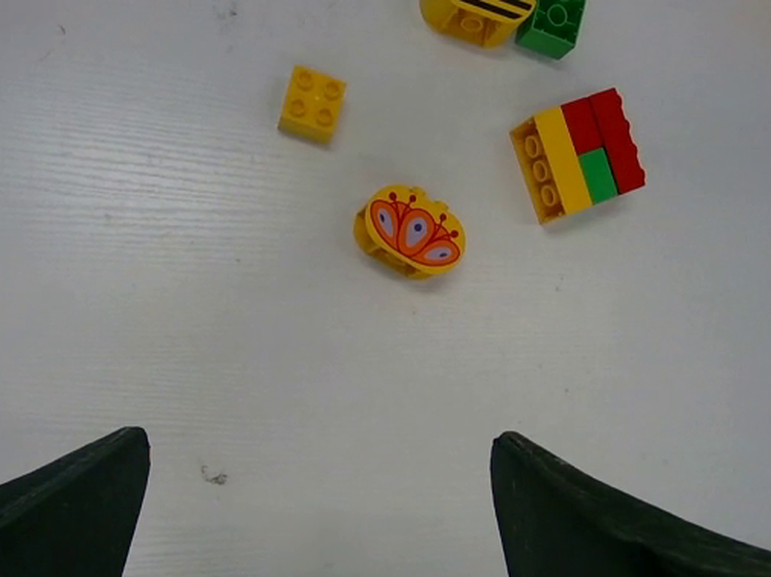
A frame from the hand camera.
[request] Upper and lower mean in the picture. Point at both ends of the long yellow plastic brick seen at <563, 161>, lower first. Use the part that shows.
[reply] <580, 210> and <545, 110>
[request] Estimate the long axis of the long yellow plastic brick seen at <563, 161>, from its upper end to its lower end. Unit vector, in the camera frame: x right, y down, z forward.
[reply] (0.36, 0.93, 0.00)
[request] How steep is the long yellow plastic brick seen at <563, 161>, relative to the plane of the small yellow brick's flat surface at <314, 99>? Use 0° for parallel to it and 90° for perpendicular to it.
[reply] 4°
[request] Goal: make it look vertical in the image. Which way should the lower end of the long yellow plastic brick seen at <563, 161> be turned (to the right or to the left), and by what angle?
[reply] turn it left by 19°
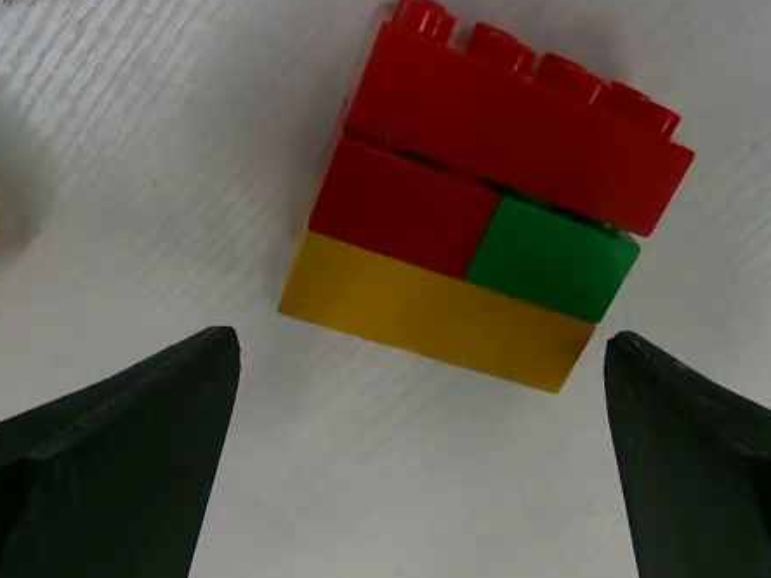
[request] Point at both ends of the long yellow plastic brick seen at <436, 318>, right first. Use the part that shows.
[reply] <582, 365> and <290, 271>
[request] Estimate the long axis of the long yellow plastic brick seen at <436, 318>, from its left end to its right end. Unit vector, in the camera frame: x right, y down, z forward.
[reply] (0.93, 0.30, 0.19)
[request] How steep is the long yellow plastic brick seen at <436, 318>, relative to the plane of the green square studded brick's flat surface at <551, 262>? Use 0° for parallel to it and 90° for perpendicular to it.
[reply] 0°
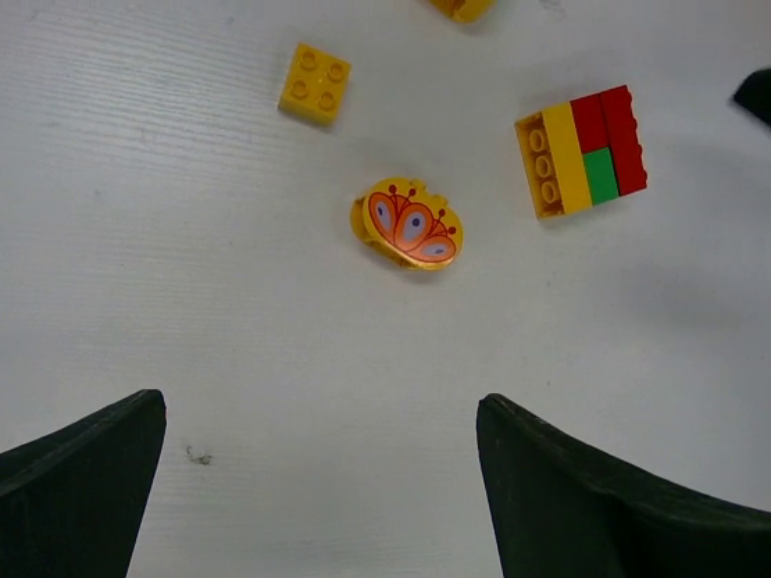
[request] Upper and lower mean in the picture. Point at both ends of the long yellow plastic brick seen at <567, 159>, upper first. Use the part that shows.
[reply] <556, 106> and <579, 211>
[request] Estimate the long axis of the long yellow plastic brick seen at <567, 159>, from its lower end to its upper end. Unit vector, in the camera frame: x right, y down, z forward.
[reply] (-0.28, -0.95, -0.11)
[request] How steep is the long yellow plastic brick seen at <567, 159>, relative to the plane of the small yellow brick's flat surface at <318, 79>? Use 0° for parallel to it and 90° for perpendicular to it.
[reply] 3°
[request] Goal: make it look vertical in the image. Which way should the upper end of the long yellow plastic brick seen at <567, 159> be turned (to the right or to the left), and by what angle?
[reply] turn it right by 12°
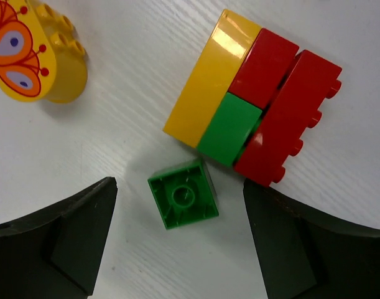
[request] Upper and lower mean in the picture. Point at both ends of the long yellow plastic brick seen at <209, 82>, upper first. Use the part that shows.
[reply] <243, 17> and <178, 139>
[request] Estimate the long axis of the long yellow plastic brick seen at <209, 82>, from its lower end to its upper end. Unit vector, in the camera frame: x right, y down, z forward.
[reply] (0.47, -0.87, -0.18)
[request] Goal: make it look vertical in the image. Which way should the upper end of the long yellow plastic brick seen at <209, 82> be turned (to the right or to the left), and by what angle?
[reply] turn it left by 28°
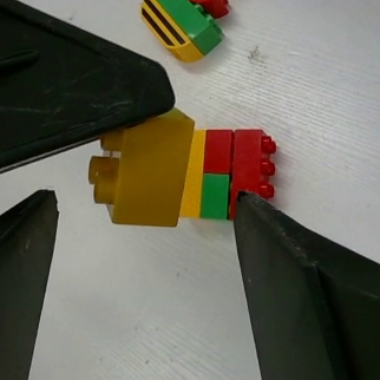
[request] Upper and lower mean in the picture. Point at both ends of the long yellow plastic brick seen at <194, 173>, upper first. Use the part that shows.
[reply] <200, 129> and <189, 218>
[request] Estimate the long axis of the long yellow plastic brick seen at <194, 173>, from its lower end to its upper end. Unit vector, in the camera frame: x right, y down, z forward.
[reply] (0.13, -0.99, 0.09)
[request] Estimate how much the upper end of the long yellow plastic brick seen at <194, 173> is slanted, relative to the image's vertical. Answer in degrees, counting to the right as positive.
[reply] 7
